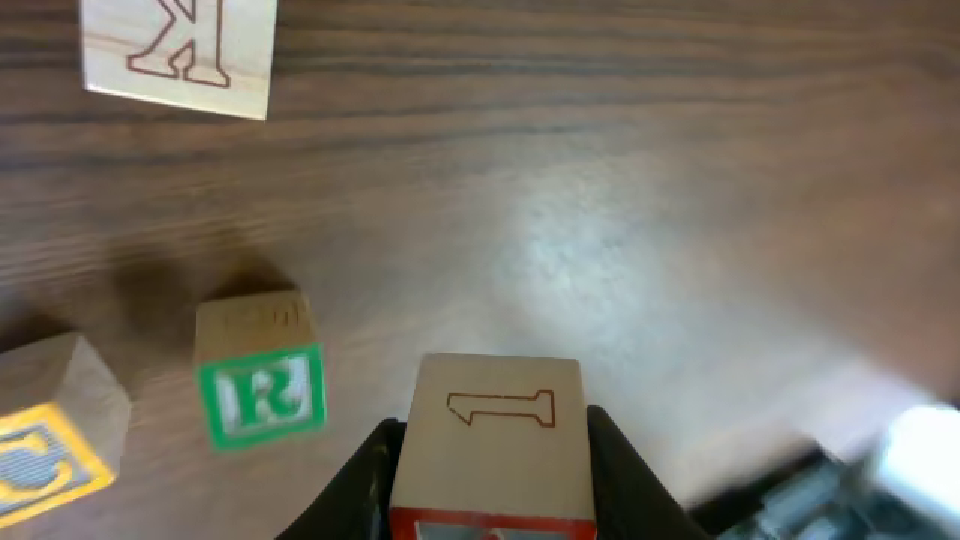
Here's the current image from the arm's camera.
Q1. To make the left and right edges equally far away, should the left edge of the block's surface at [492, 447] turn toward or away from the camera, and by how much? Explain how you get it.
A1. Normal (right, down, forward): x=-0.02, y=-0.81, z=-0.58
Result: 0°

